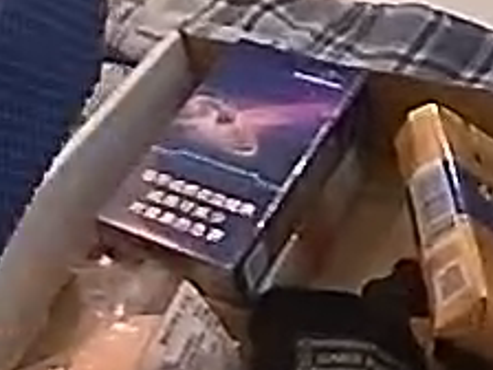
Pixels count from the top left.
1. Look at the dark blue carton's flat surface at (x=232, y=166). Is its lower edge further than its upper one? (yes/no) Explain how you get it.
Normal (right, down, forward): [-0.14, -0.68, -0.72]
Result: no
